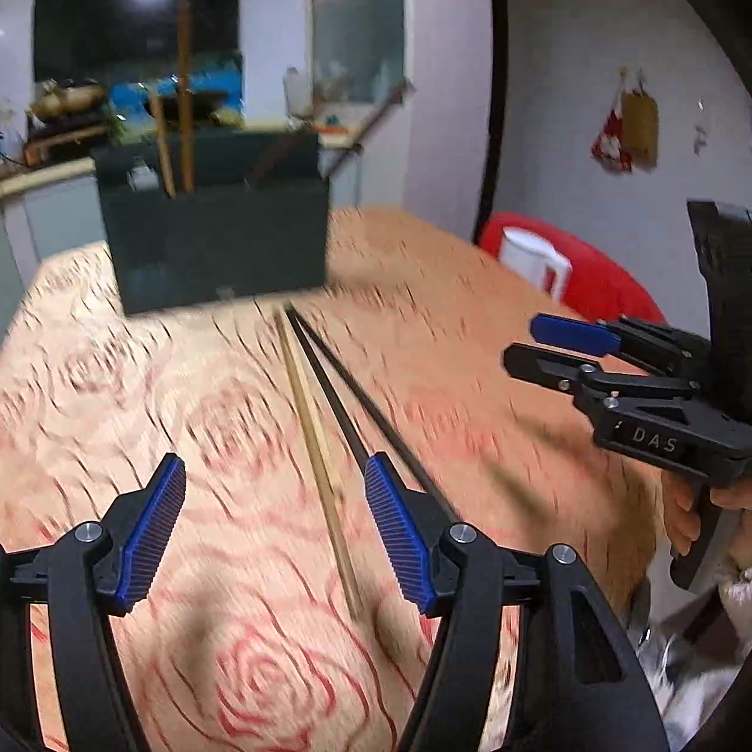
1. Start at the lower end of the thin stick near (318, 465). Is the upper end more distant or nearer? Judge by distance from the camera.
More distant
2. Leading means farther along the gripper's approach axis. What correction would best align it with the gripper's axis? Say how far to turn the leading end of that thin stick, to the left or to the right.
Turn it right by 8 degrees
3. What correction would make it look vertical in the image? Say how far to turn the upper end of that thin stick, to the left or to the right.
Turn it right by 15 degrees
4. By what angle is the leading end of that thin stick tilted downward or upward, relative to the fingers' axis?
Up by 24 degrees
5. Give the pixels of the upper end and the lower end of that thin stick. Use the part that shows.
(275, 310) and (357, 619)
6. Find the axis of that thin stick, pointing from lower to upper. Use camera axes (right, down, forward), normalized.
[-0.34, -0.65, 0.68]
